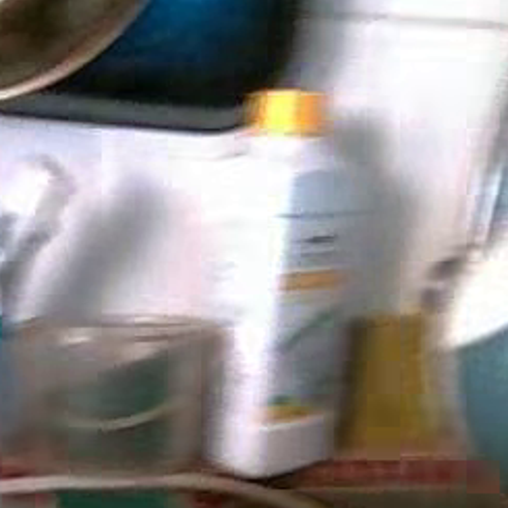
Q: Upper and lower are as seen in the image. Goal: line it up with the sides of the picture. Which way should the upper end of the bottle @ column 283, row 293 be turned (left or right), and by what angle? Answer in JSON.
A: {"turn": "none", "degrees": 0}
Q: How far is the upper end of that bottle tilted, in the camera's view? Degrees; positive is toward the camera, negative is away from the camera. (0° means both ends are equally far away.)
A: 8
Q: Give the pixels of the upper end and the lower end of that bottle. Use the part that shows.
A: column 284, row 91 and column 281, row 476
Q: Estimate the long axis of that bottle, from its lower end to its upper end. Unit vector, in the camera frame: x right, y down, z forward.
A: [-0.02, -1.00, -0.09]
